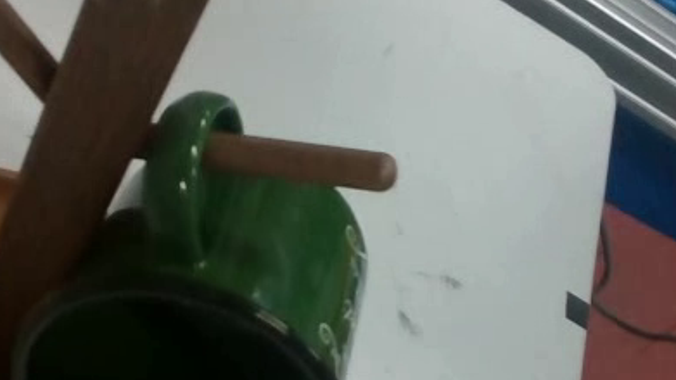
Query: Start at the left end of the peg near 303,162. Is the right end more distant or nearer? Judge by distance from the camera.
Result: nearer
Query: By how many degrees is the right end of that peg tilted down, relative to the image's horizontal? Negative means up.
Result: 7
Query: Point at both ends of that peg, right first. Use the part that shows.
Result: 397,174 and 208,150
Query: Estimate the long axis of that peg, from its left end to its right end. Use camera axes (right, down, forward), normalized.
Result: x=0.97, y=0.13, z=-0.20
